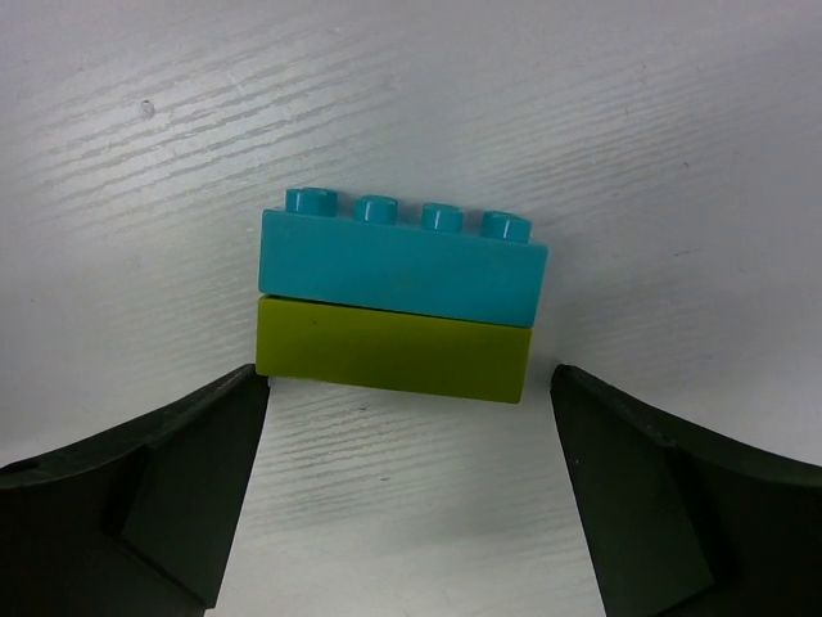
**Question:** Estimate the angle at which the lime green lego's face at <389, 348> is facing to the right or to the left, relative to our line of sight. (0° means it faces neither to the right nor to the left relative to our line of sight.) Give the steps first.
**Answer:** Normal (right, down, forward): [-0.03, 0.26, -0.96]
Result: left by 4 degrees

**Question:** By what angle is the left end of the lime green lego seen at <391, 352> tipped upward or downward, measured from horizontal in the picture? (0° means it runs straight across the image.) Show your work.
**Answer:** Ends: left <254, 334>; right <527, 369>
Result: up by 7 degrees

